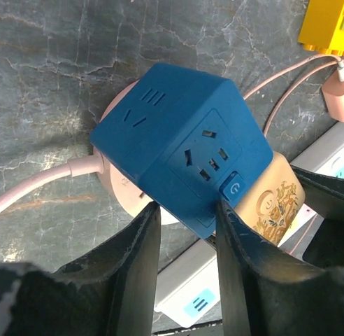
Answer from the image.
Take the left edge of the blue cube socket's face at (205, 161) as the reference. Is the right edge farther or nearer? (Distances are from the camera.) Farther
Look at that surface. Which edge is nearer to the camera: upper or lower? Upper
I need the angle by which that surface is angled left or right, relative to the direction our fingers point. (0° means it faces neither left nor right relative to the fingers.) 31 degrees right
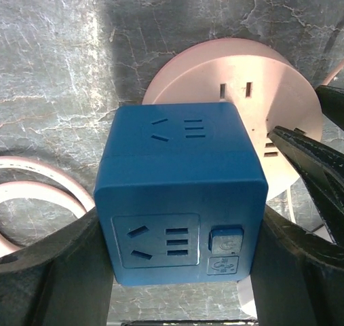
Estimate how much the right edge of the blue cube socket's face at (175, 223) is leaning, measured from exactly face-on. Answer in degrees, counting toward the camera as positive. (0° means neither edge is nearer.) -3
